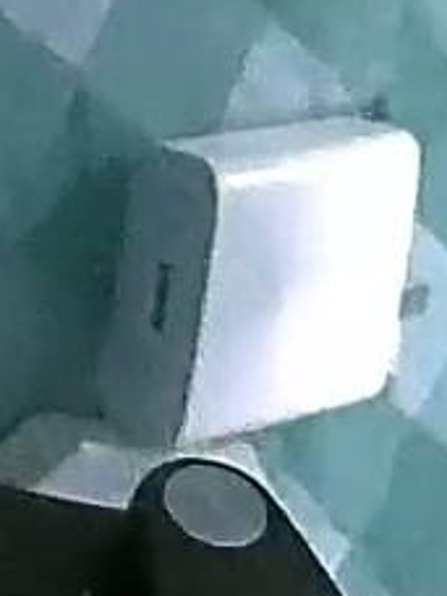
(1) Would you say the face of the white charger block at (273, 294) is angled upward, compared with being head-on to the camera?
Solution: no
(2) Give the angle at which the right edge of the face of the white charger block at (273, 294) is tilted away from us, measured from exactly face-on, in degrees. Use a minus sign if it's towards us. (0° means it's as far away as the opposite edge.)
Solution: 42
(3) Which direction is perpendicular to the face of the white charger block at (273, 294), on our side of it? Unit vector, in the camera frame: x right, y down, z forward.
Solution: [0.62, 0.27, -0.74]
